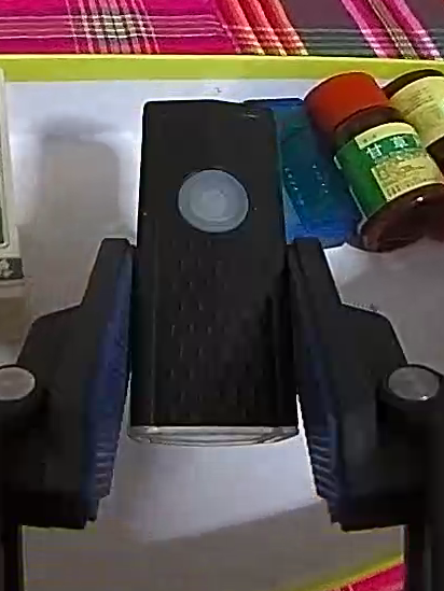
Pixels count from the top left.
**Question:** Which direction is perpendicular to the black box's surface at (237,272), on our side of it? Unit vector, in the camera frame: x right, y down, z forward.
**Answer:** (0.06, -0.31, -0.95)

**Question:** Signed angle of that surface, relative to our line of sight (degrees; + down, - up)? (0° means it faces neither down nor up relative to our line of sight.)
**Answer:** -20

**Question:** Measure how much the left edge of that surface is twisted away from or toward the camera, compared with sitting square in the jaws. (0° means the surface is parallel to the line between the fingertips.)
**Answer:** 2° toward.

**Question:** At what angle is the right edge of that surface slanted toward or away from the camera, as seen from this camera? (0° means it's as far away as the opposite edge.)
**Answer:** 5° away.

